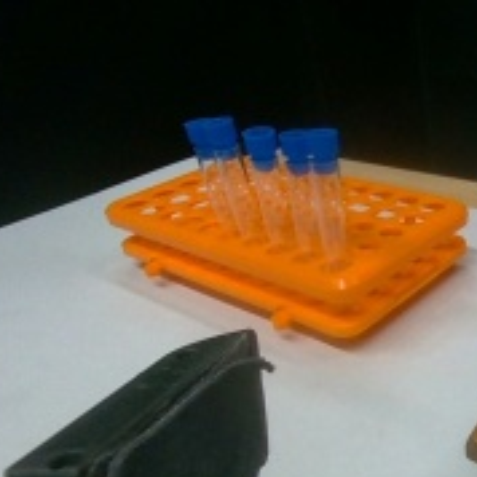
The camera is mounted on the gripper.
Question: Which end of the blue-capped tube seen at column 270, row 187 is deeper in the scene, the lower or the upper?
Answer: lower

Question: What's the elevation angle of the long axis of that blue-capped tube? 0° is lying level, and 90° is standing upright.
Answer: 73 degrees

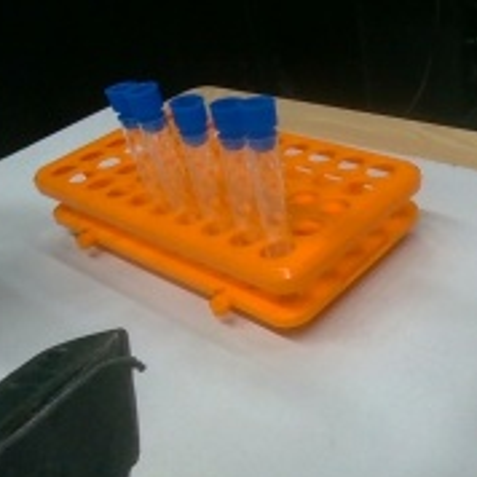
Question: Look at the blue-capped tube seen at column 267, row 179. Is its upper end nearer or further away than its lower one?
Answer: nearer

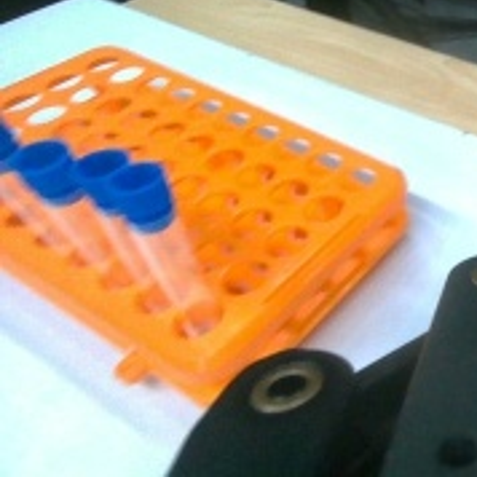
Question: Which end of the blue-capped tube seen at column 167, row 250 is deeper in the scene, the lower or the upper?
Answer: lower

